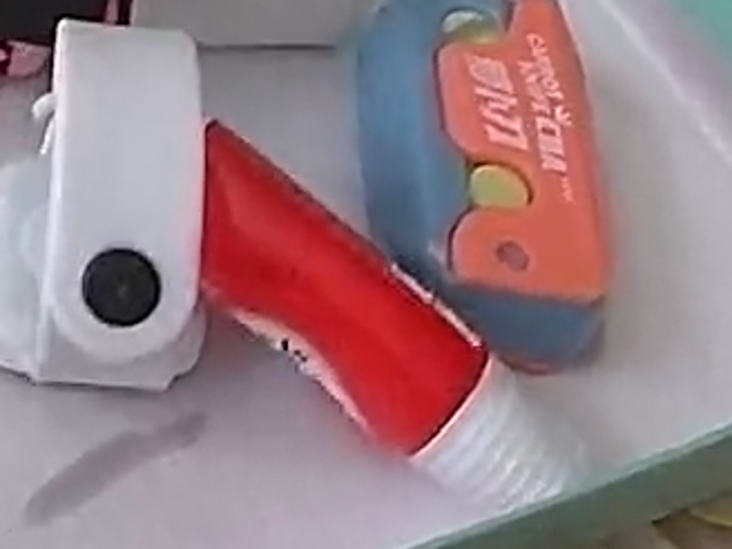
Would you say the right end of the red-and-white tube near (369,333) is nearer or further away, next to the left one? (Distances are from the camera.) further away
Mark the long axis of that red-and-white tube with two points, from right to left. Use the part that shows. (555,508) and (174,166)
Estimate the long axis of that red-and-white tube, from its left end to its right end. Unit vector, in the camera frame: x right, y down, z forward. (0.75, 0.64, 0.15)
